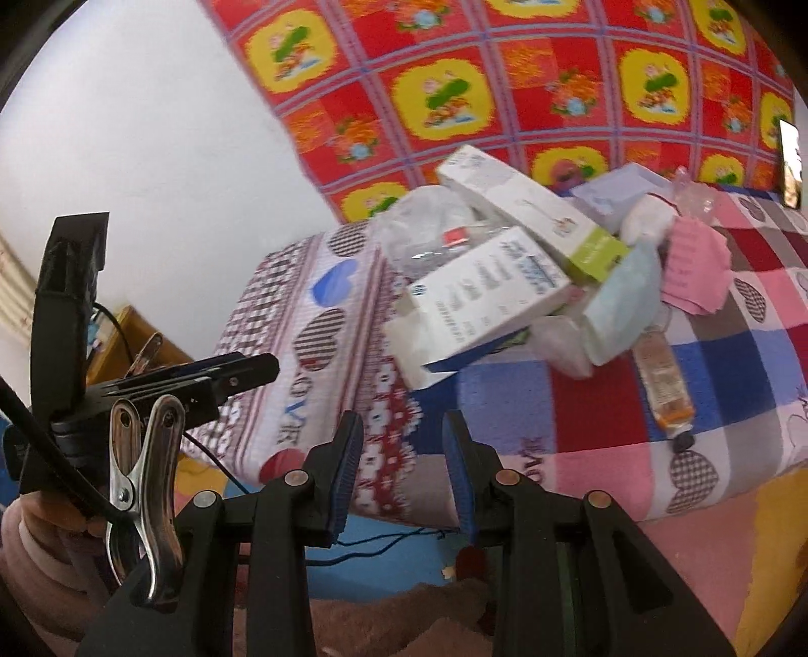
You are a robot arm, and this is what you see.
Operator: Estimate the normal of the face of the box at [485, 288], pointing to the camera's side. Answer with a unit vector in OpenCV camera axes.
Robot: [-0.39, -0.38, -0.84]
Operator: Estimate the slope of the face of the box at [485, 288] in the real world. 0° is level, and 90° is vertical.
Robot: 13 deg
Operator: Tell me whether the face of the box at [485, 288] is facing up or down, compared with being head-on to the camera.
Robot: up
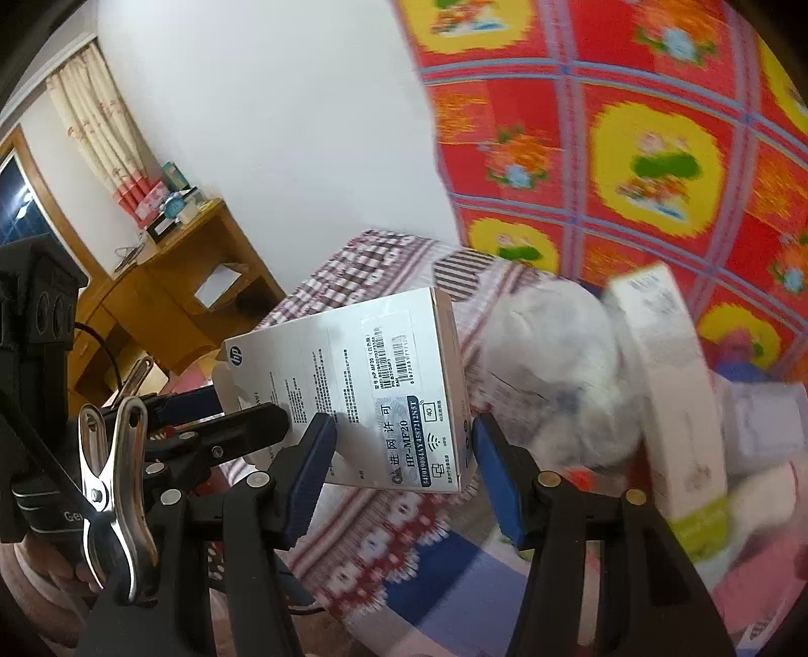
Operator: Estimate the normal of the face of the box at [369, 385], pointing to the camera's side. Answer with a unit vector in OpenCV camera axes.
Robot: [-0.41, -0.05, -0.91]
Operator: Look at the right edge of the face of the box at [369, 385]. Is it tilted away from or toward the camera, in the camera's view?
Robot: toward
